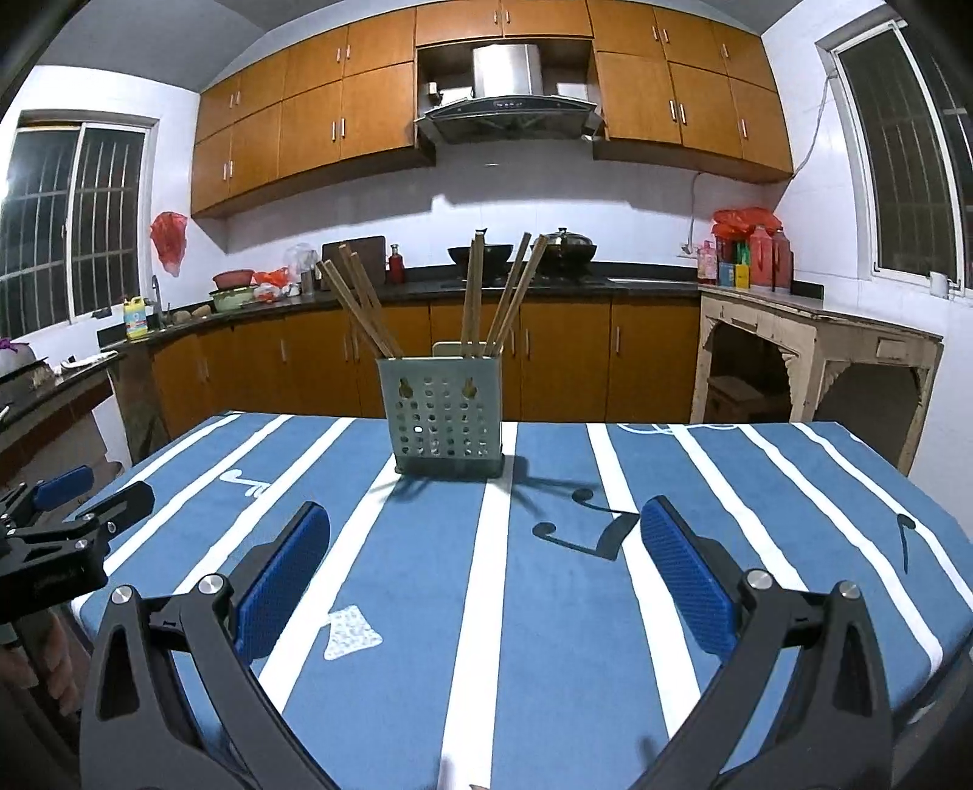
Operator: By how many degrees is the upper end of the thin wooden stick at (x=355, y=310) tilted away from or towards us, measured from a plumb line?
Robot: 15° towards.
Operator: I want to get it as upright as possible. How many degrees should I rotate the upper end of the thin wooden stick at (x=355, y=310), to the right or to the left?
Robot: Turn it 28° right.
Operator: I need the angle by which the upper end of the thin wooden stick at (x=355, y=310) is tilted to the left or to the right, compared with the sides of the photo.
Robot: 34° left.
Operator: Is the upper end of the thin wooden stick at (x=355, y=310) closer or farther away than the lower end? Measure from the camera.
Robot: Closer.
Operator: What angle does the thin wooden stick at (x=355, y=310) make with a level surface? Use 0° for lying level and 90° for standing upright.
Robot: 59°.
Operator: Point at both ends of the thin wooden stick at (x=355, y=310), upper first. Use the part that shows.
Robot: (x=323, y=262) and (x=388, y=358)
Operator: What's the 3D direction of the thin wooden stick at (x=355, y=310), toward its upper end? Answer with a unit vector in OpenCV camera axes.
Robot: [-0.38, -0.67, -0.64]
